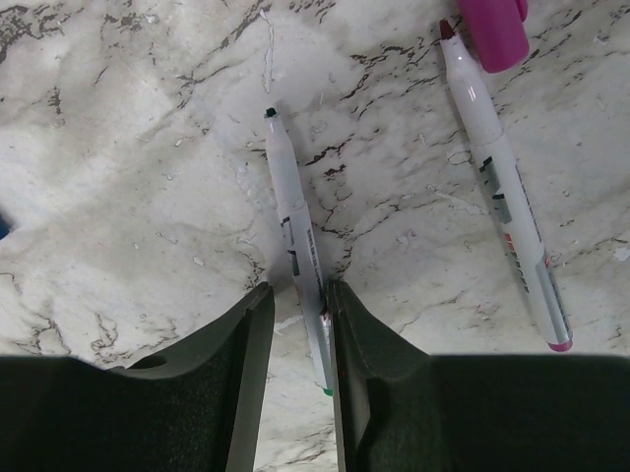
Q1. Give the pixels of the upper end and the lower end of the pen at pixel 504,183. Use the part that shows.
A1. 444,19 and 562,351

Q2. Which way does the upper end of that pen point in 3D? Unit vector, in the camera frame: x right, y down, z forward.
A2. x=-0.51, y=-0.74, z=-0.44

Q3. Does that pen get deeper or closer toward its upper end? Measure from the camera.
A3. Closer

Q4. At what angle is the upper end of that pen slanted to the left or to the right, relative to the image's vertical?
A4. 20 degrees left

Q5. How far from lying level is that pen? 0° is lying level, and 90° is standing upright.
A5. 2 degrees

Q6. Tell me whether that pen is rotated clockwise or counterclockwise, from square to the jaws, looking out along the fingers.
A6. CCW

